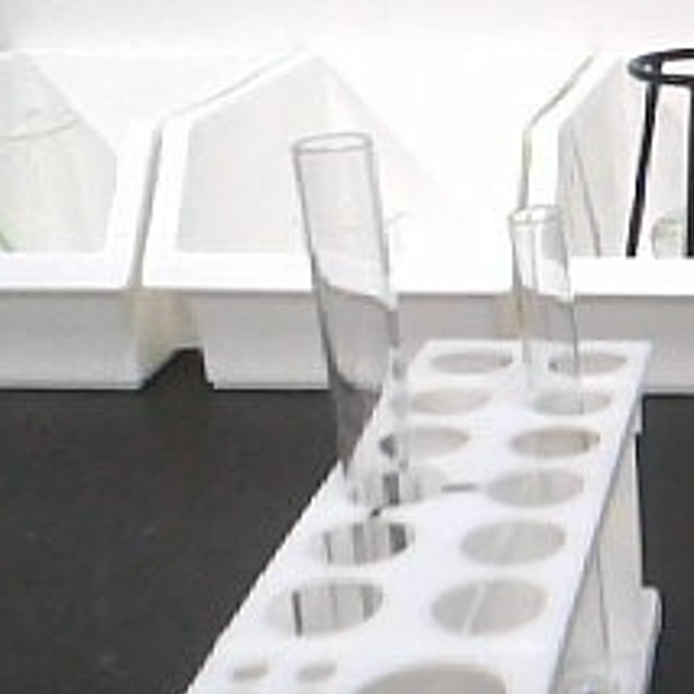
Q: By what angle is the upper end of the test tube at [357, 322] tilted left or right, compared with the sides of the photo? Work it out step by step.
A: Ends: upper [330, 133]; lower [383, 507]
Result: 8 degrees left
